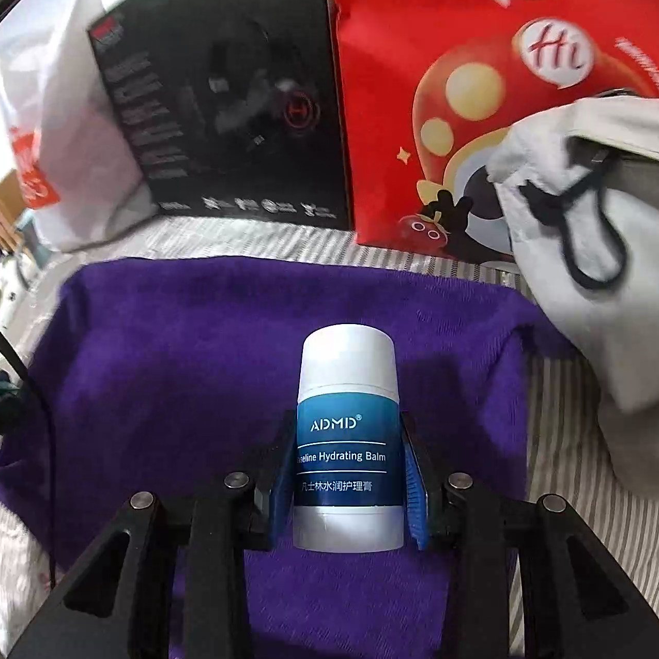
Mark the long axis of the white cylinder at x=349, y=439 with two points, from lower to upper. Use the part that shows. x=352, y=552 and x=347, y=324
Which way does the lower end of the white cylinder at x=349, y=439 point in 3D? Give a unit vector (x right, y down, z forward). [-0.01, 0.86, -0.51]
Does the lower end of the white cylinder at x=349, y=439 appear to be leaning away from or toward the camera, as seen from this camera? Toward
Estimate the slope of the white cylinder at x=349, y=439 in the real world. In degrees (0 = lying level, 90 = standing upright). 4°
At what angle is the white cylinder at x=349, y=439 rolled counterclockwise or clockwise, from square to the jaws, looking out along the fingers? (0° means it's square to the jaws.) Counterclockwise by 2°
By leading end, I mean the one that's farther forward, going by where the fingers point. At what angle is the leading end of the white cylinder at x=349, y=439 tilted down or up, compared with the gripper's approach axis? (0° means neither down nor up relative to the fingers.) Up by 46°
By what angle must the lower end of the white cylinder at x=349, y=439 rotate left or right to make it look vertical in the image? Turn it left by 1°
